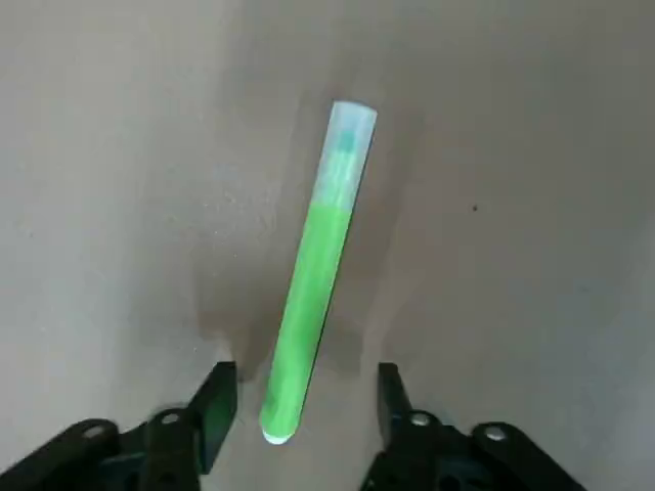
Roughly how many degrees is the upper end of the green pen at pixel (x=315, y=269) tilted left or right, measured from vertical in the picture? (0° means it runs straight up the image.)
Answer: 14° right
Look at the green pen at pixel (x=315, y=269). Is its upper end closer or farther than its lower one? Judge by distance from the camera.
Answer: closer
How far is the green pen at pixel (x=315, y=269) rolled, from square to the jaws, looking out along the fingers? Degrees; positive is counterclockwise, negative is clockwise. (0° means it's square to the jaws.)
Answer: -14
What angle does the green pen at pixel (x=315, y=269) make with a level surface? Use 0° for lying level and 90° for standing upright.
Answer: 5°
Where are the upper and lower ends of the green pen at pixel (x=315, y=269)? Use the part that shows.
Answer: (x=357, y=103) and (x=272, y=443)
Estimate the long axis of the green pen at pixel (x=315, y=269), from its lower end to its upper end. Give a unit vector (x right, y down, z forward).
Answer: (0.24, -0.96, -0.12)
